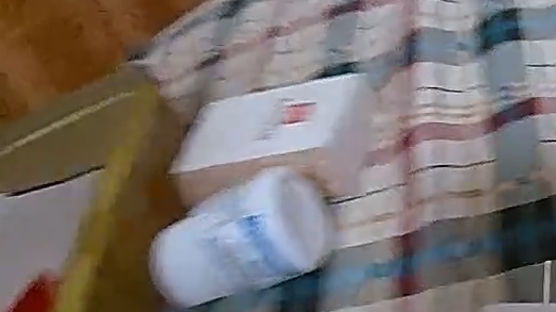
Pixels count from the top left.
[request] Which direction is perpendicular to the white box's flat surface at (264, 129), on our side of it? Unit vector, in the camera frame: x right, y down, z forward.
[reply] [-0.50, -0.67, -0.55]
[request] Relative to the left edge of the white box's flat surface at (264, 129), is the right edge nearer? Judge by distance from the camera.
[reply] Yes
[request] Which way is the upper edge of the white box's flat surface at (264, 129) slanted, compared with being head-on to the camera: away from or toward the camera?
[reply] Away
